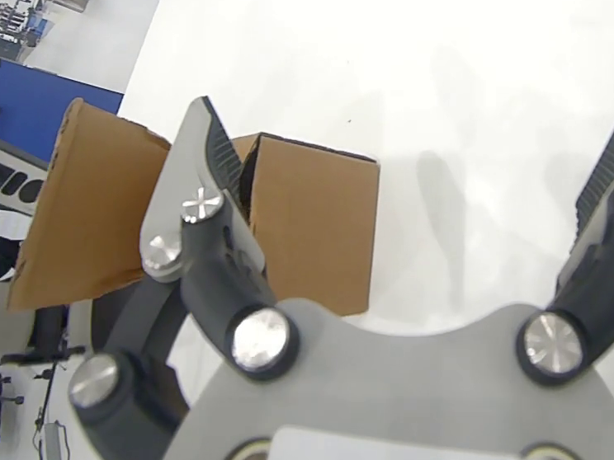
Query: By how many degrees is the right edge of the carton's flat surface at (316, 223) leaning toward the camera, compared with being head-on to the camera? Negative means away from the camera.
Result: -36
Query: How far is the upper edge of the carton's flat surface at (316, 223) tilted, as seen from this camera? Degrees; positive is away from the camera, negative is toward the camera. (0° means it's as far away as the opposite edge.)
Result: -4
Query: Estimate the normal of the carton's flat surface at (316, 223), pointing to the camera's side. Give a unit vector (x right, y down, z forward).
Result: (0.57, 0.07, -0.82)
